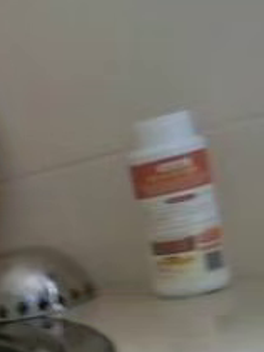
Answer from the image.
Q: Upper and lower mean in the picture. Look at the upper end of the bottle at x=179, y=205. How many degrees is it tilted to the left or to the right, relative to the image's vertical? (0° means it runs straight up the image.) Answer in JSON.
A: {"direction": "left", "degrees": 12}
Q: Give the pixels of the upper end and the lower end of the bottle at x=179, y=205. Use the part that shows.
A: x=161, y=116 and x=197, y=294
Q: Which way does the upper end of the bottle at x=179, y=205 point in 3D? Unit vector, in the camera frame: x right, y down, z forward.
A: [-0.22, -0.98, 0.03]
